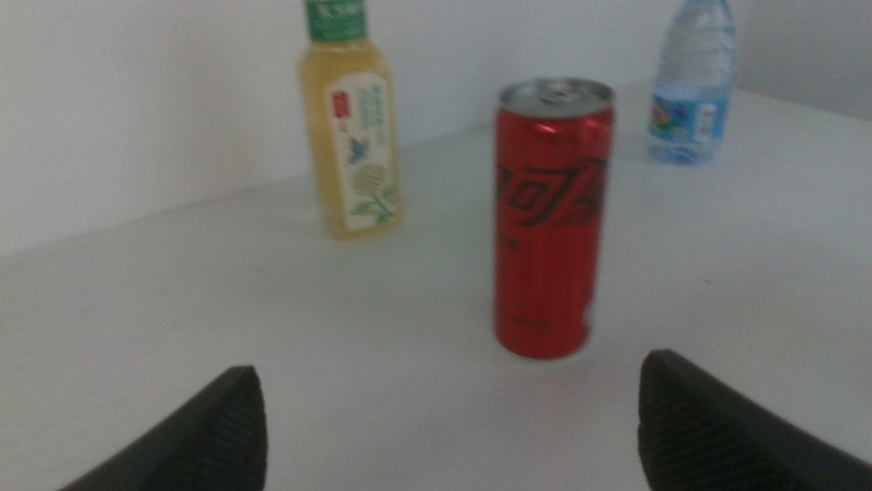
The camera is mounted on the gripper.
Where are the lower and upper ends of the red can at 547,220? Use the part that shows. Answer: 539,358 and 556,79
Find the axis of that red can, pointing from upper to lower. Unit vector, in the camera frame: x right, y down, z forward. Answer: x=0.05, y=0.82, z=0.57
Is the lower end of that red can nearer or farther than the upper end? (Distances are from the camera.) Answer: farther
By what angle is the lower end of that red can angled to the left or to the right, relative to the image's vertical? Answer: left by 3°
